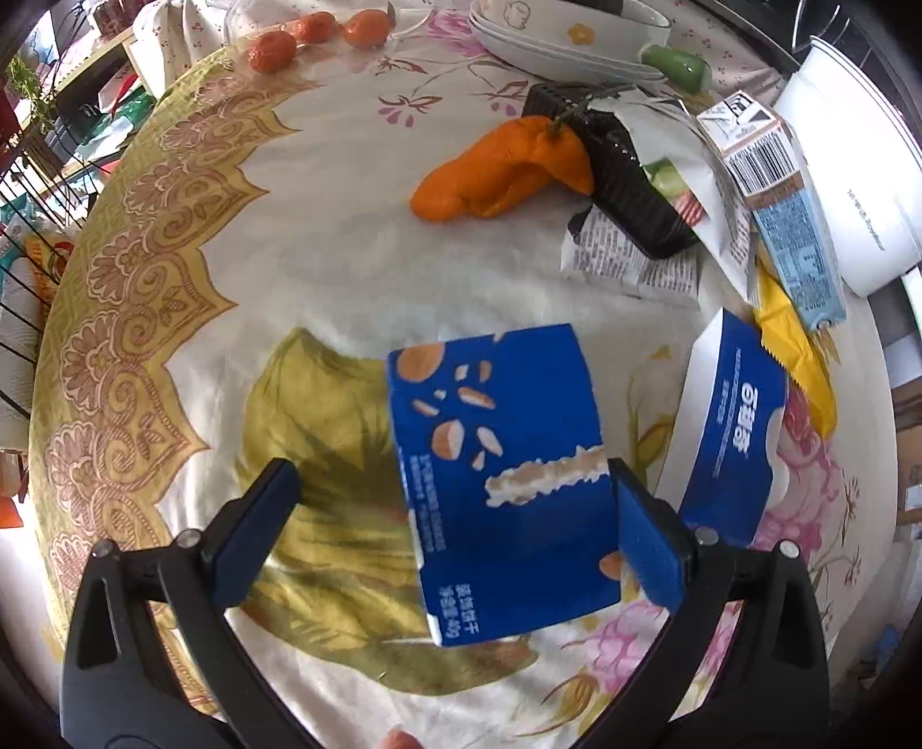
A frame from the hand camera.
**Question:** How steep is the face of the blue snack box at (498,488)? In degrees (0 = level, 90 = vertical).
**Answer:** 1°

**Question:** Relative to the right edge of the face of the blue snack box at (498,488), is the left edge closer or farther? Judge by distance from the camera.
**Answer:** closer

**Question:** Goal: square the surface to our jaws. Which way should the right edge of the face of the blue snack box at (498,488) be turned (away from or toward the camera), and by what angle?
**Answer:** turn it 2° toward the camera

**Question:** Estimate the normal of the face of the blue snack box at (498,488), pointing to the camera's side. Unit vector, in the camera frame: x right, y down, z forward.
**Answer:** (0.09, -0.26, -0.96)

